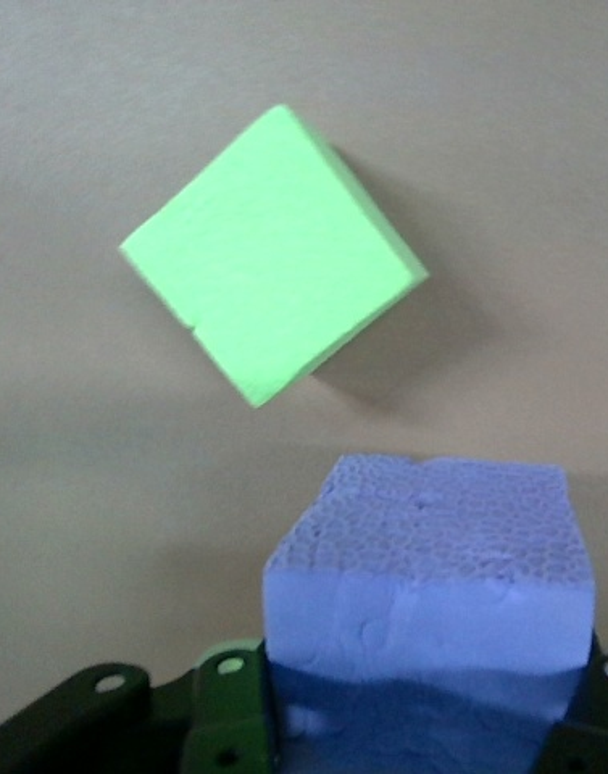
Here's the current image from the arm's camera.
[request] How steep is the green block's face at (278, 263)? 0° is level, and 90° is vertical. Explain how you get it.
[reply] Normal (right, down, forward): x=-0.23, y=0.16, z=-0.96
Up: x=-0.27, y=0.18, z=-0.95
Result: 3 degrees
